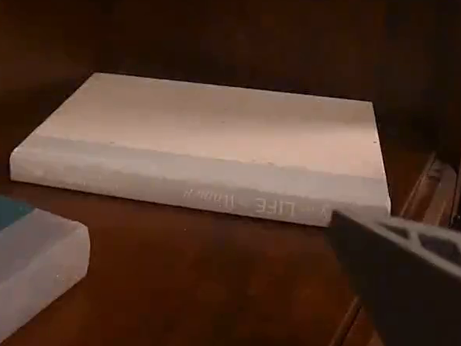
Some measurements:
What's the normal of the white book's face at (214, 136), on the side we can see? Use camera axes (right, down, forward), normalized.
[0.08, -0.90, -0.42]

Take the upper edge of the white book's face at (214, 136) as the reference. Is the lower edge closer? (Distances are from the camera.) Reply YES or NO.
YES

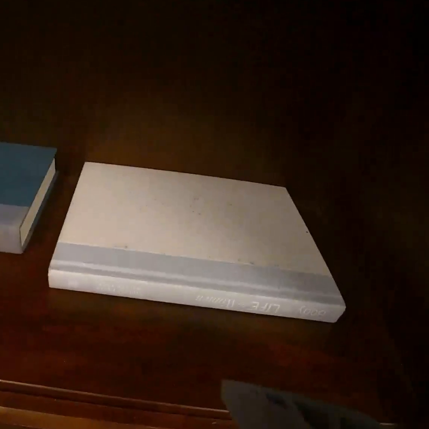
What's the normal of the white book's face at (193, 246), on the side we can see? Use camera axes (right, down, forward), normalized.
[0.24, -0.83, -0.50]

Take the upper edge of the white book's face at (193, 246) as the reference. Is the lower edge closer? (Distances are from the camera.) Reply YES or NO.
YES

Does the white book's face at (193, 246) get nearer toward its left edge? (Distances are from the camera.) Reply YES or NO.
YES

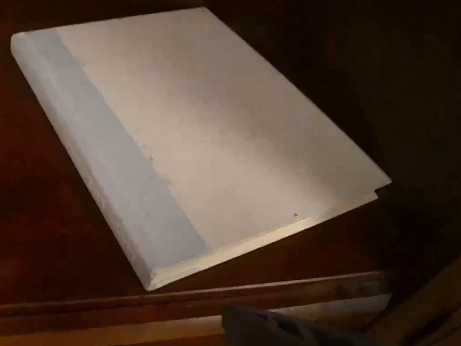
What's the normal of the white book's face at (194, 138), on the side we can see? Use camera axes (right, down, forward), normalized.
[0.31, -0.66, -0.68]

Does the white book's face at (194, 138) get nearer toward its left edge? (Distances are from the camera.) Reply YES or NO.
YES

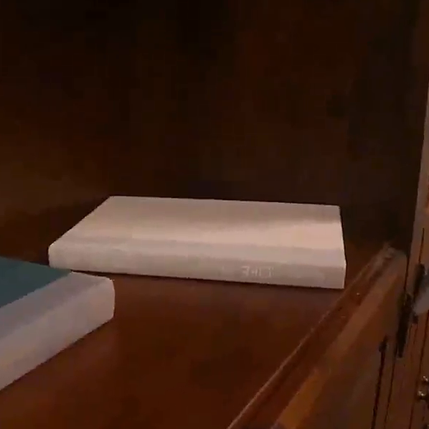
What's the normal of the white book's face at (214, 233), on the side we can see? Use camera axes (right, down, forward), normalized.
[0.02, -0.96, -0.26]

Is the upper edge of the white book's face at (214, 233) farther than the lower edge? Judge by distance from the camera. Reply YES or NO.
YES

